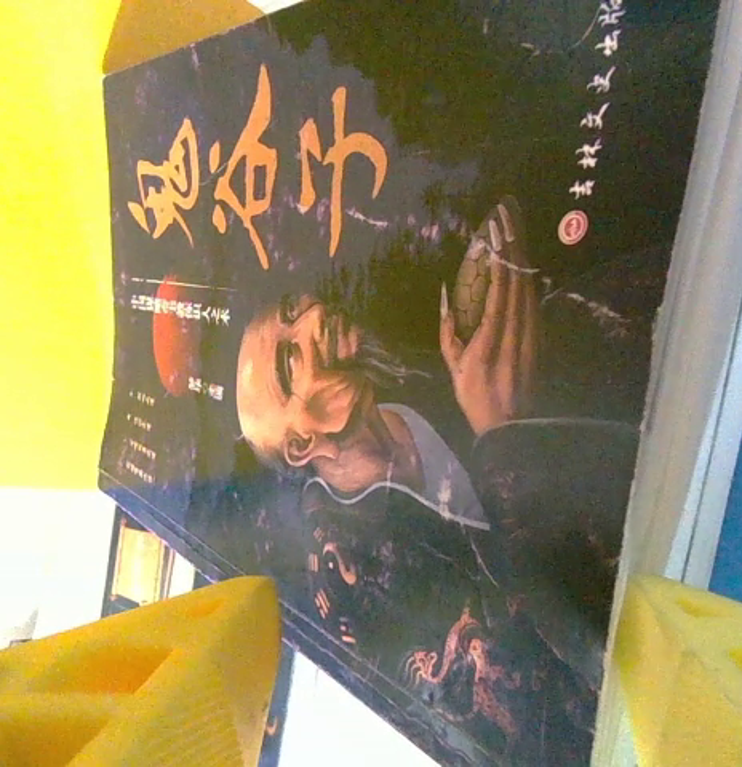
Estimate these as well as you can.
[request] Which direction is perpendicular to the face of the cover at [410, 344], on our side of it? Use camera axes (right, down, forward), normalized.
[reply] [-0.77, 0.00, -0.63]
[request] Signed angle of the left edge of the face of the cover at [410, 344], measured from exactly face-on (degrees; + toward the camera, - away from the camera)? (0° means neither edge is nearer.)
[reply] -47
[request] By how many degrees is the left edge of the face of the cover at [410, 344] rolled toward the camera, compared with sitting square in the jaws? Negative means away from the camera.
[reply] -44
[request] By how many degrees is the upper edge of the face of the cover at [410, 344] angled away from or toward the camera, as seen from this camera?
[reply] 4° away
